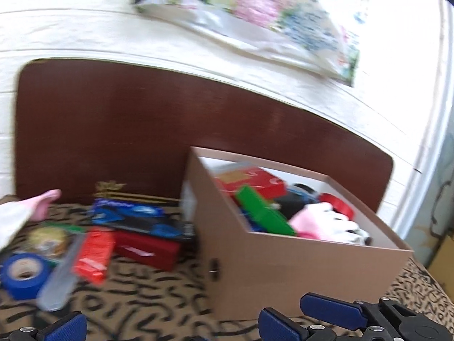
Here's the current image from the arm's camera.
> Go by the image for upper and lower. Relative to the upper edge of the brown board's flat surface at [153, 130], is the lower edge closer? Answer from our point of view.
No
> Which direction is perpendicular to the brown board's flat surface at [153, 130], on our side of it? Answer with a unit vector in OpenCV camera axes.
[0.33, 0.29, -0.90]
